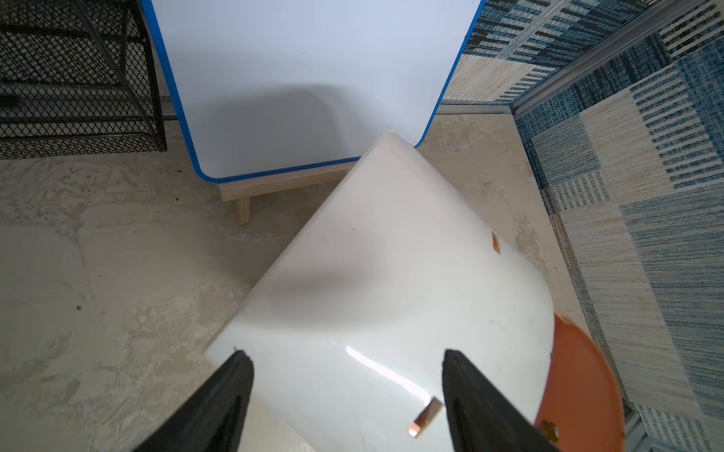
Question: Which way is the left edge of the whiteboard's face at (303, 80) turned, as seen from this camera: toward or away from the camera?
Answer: Toward.

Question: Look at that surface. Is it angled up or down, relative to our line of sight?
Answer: Down.

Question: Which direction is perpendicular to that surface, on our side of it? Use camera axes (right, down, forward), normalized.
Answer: (0.38, 0.79, -0.48)

